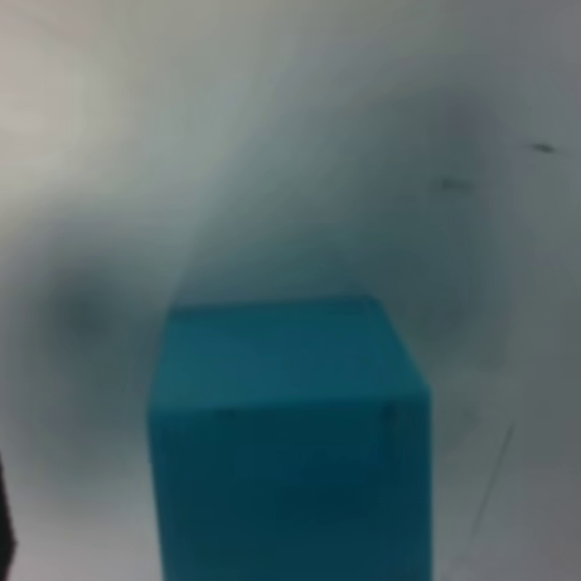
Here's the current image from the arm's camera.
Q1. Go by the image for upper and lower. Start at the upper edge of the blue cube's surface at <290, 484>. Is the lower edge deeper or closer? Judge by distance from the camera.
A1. deeper

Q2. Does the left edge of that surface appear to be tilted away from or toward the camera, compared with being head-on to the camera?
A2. toward

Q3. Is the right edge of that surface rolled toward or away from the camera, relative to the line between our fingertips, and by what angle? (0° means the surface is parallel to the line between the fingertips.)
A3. away by 5°

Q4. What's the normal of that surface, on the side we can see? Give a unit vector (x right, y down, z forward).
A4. (0.14, 0.24, -0.96)

